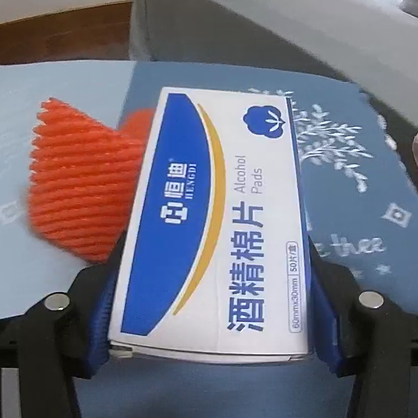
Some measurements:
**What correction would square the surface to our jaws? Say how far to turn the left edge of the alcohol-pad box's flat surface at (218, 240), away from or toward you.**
Turn it 2° away from me.

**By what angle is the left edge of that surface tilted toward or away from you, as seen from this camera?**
4° toward.

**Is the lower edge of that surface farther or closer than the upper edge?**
Closer.

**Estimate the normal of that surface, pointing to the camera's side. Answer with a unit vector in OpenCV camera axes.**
x=0.05, y=-0.50, z=-0.87

